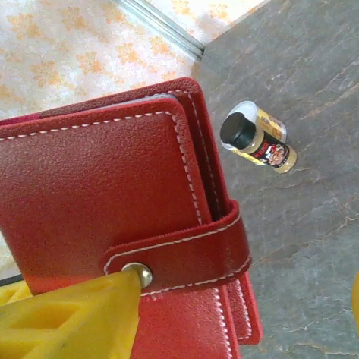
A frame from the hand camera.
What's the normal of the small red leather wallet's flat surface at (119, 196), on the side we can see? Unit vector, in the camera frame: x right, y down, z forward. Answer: x=-0.22, y=0.35, z=-0.91
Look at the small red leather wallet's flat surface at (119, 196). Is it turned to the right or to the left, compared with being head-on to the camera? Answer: To the left
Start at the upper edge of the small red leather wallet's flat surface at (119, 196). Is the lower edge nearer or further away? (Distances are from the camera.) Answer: Further away
